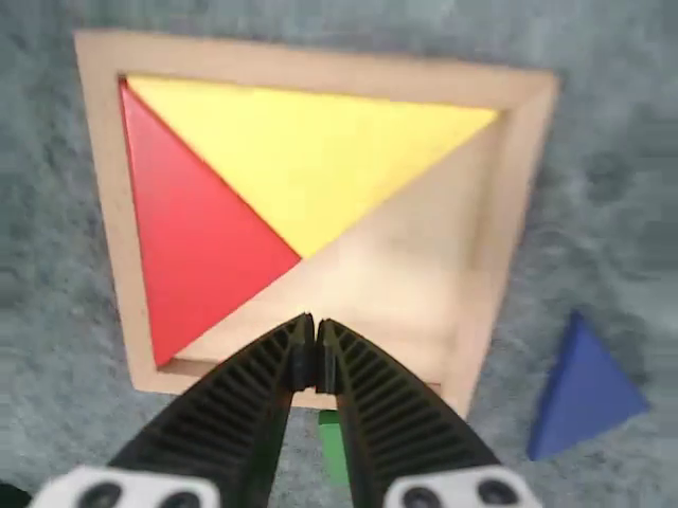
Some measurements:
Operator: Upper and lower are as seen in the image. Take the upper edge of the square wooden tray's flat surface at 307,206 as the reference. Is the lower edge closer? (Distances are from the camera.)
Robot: No.
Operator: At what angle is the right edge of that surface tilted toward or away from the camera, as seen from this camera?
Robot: Toward the camera by 5°.
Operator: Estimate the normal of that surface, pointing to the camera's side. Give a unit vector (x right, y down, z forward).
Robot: x=-0.02, y=0.49, z=-0.87
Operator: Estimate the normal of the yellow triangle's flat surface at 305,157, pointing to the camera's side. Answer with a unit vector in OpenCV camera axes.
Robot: x=-0.05, y=0.47, z=-0.88
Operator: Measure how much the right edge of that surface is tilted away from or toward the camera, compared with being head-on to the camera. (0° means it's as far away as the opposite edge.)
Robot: Toward the camera by 7°.
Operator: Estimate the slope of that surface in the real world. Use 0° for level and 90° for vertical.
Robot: 1°.
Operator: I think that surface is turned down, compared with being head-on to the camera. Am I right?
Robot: Yes.
